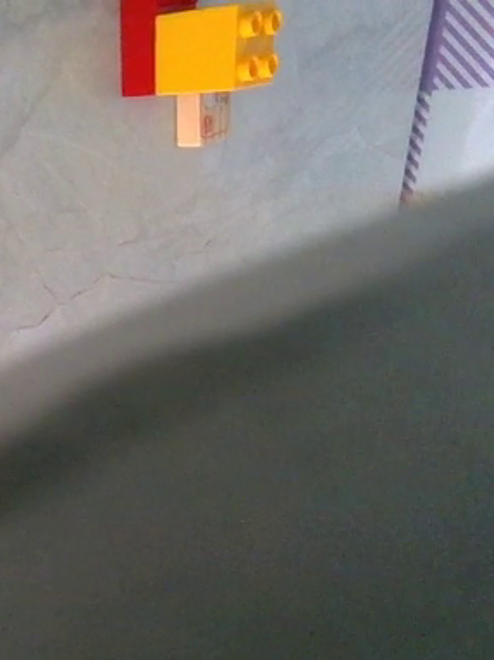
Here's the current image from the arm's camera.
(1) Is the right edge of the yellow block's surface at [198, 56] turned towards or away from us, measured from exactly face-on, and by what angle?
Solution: 33° towards
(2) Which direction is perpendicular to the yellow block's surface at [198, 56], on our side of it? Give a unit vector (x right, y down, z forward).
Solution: (-0.49, 0.32, -0.81)
